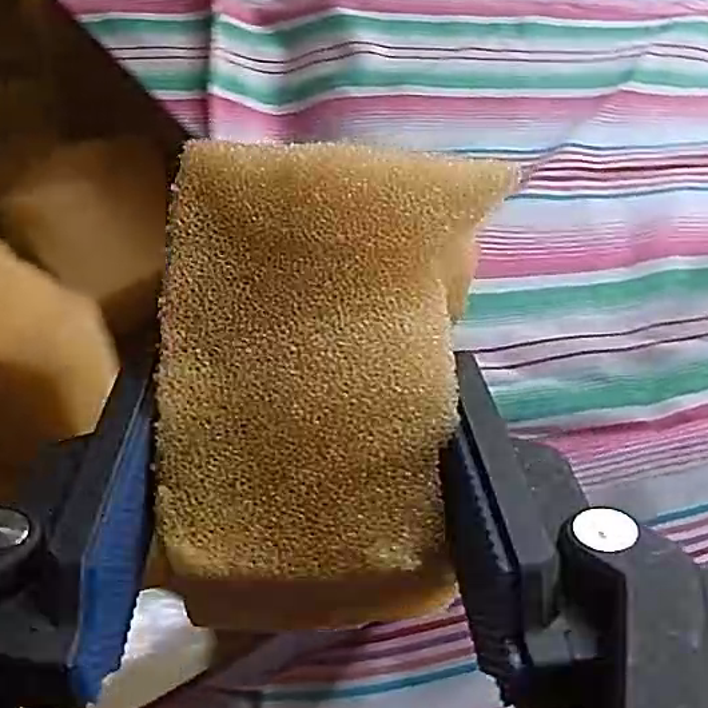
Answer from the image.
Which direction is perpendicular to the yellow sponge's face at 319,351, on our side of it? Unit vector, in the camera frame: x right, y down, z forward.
[0.08, -0.28, -0.96]
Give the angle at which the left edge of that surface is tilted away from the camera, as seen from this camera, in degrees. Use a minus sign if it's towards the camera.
-3
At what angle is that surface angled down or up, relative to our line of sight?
Up by 17°
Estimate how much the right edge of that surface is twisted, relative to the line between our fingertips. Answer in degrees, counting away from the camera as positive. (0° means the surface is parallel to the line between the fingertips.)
0
